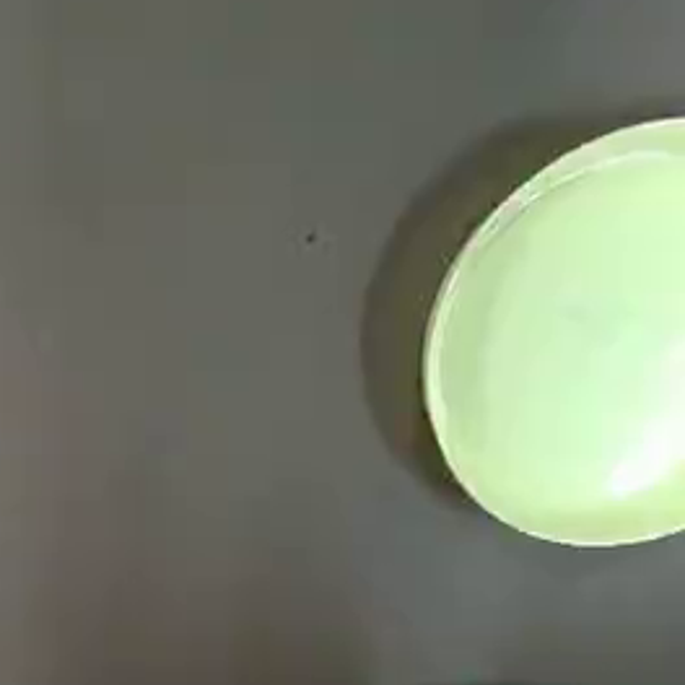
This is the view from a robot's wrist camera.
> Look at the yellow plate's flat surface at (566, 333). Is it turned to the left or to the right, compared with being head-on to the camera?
to the right
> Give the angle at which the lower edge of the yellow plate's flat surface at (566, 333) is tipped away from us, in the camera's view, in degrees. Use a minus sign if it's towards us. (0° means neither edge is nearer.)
10
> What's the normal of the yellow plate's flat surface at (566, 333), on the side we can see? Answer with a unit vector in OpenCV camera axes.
x=0.45, y=0.13, z=-0.89
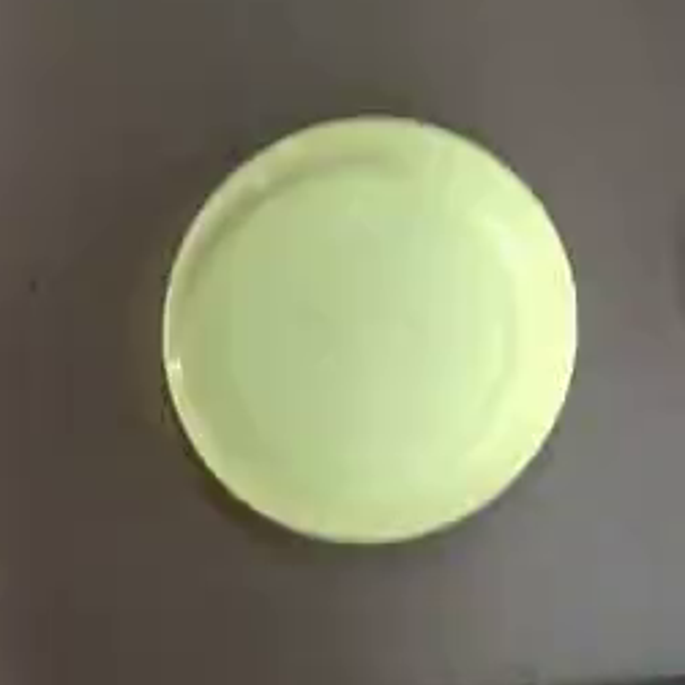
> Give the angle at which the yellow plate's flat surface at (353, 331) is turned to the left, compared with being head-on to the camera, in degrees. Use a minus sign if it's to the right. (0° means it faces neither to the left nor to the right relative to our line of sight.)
-27
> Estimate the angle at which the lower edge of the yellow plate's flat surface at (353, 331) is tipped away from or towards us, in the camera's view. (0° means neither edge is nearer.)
3 degrees towards us
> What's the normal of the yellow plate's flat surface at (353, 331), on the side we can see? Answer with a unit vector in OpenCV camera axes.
x=0.45, y=-0.04, z=-0.89
